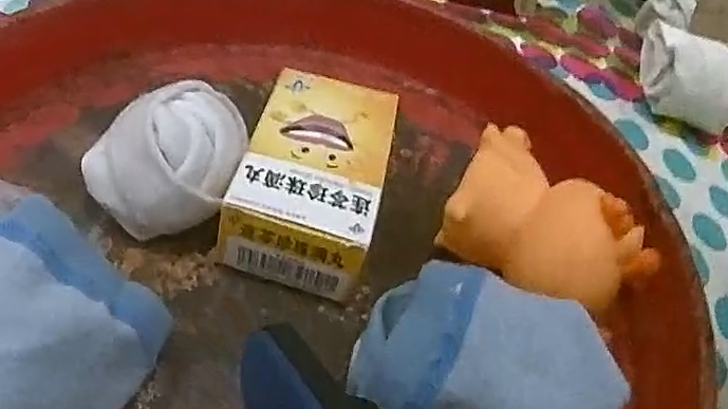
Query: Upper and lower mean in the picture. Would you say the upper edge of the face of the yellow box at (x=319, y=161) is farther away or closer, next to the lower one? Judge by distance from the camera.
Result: farther away
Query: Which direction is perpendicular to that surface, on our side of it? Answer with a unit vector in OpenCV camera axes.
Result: (0.23, -0.70, -0.67)
